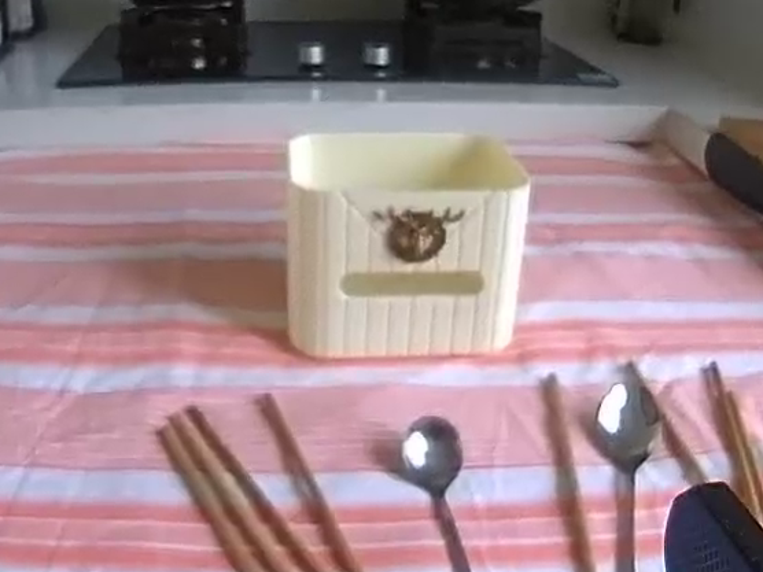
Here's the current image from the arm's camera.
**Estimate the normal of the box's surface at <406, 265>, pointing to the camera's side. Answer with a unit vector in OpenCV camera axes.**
[0.11, 0.46, -0.88]

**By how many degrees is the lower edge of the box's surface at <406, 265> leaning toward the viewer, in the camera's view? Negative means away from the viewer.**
-27

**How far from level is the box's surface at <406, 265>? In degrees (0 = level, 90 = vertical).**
90°.

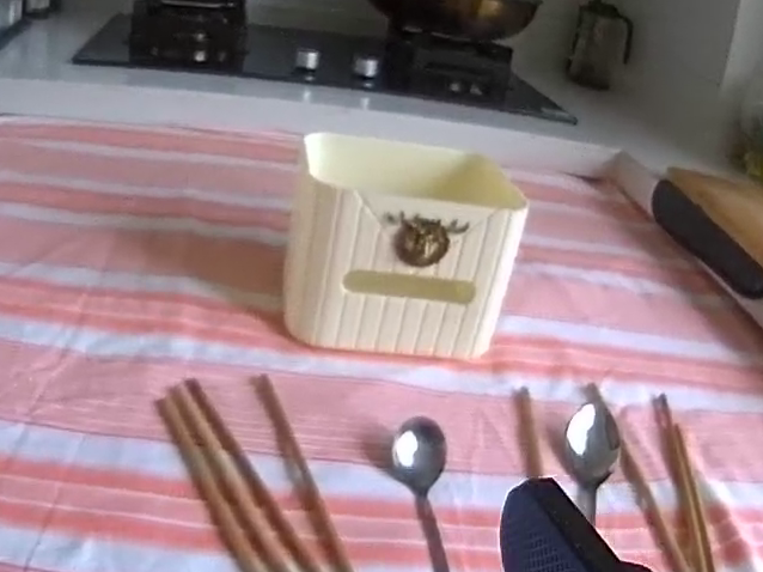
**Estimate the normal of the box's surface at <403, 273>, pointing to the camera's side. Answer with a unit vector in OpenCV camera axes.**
[0.13, 0.49, -0.86]

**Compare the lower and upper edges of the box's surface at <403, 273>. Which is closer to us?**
The upper edge.

